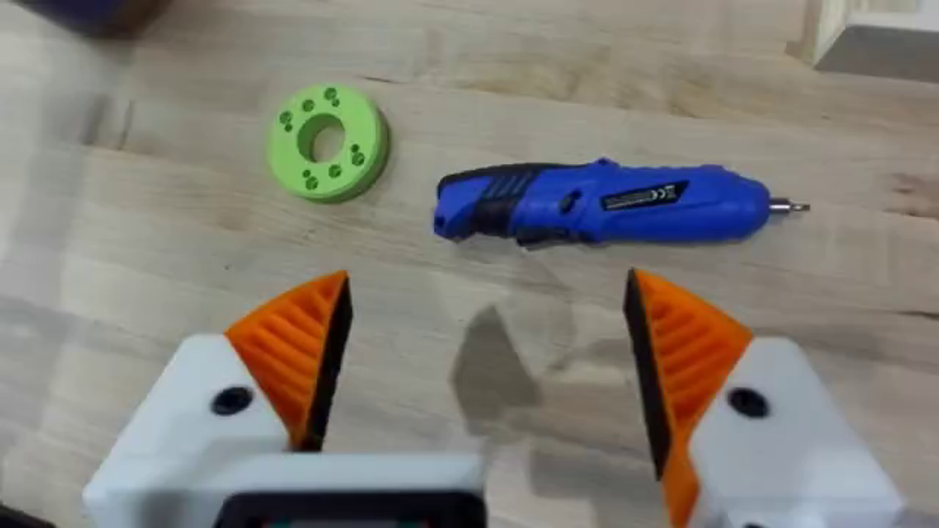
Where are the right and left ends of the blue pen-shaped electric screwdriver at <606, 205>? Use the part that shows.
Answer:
<807, 208> and <435, 202>
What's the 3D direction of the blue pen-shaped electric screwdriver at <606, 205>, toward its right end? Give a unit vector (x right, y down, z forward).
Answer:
x=0.97, y=0.04, z=-0.24
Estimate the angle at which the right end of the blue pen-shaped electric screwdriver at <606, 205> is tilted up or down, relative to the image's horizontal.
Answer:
1° down
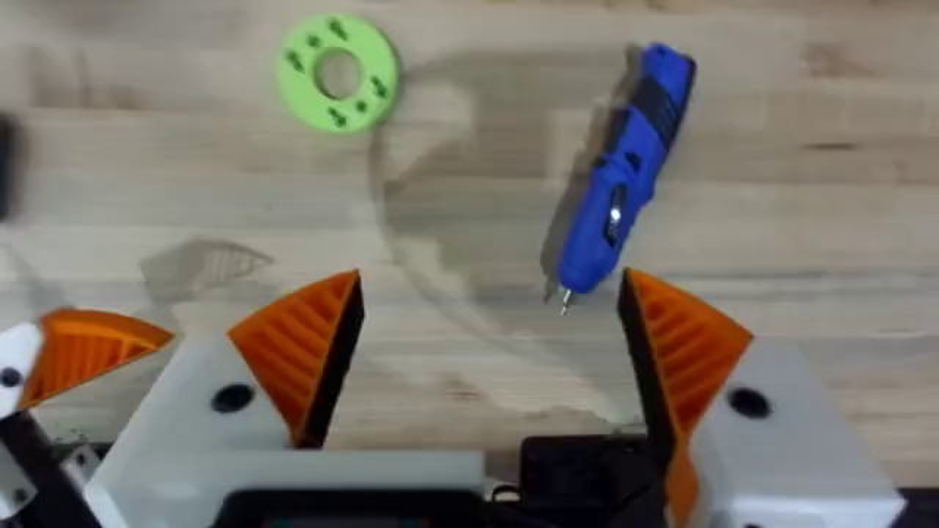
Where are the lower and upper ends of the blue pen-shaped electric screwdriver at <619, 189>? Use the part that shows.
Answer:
<563, 313> and <681, 50>
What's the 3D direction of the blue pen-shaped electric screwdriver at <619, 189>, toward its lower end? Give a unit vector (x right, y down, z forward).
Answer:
x=-0.38, y=0.91, z=0.16
